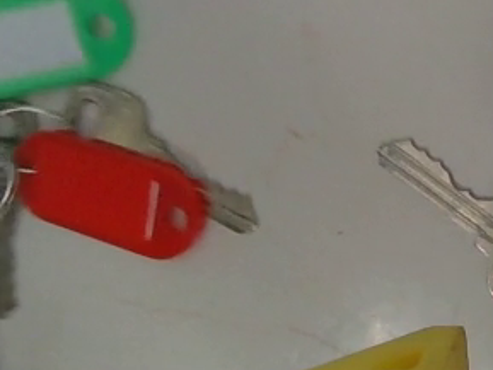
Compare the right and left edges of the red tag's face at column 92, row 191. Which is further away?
Left.
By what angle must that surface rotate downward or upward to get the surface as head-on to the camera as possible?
Turn it up by 12°.
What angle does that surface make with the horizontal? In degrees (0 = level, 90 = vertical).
1°.
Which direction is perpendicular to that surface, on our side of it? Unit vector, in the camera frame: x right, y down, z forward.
(-0.54, 0.15, -0.83)
